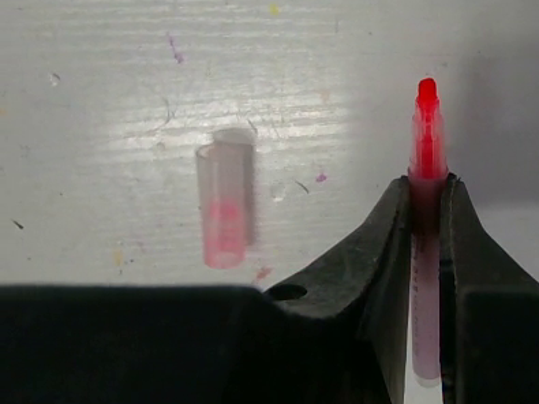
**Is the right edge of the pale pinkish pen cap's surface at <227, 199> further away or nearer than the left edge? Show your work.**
Normal (right, down, forward): x=-0.23, y=0.46, z=-0.85
Result: nearer

